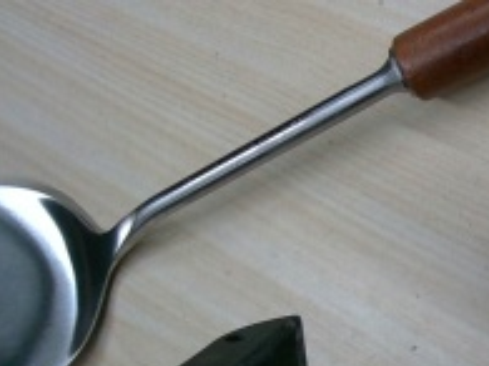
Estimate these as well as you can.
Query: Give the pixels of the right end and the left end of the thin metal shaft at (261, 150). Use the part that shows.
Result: (401, 73) and (101, 237)
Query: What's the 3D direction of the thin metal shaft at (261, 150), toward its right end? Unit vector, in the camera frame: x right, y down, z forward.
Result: [0.68, -0.42, -0.60]
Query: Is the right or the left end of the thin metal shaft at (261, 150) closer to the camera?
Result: The right end
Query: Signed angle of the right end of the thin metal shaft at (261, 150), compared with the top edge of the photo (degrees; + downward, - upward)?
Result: -29
